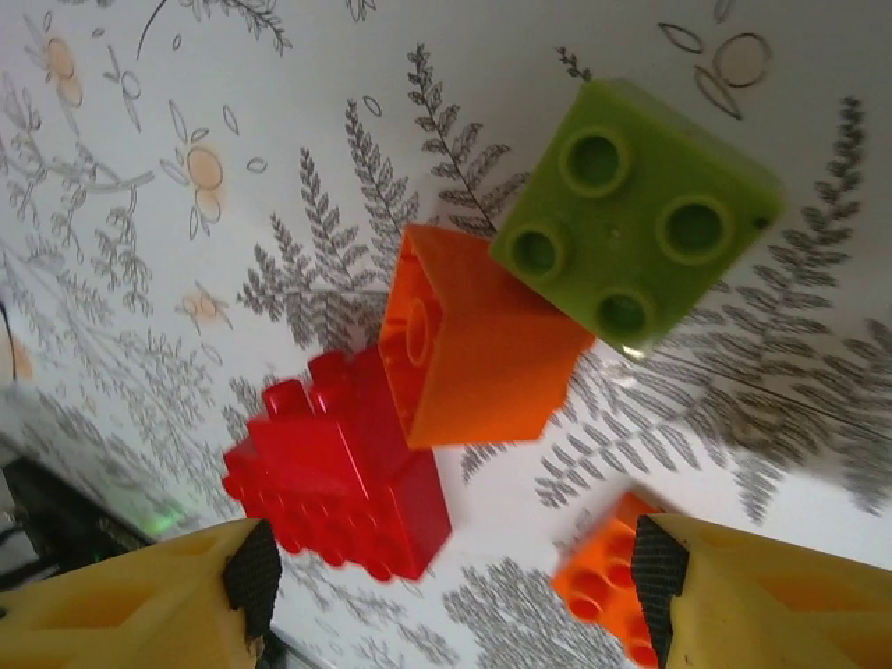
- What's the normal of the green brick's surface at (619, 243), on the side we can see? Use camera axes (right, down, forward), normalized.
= (-0.48, 0.31, -0.82)
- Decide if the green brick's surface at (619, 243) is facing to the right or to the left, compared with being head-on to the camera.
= Left
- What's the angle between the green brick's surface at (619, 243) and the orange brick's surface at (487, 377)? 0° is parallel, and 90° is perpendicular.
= 48 degrees
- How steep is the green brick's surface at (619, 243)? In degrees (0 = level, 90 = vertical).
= 5 degrees
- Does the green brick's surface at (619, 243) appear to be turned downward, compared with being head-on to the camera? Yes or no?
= Yes
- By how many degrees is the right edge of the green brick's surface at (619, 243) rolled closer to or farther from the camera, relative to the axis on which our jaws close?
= 29 degrees closer
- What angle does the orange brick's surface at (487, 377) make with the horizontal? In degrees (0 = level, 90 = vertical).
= 46 degrees
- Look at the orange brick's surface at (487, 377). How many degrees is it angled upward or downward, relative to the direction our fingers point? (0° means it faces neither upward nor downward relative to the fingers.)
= 13 degrees down
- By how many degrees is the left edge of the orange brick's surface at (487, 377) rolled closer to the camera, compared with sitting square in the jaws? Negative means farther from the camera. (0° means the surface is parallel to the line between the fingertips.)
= 16
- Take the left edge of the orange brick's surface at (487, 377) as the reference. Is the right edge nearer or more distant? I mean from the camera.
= More distant
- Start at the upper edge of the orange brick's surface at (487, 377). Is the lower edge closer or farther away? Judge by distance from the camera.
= Farther away
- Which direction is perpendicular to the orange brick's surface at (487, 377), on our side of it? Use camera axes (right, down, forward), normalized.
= (0.28, 0.59, -0.75)
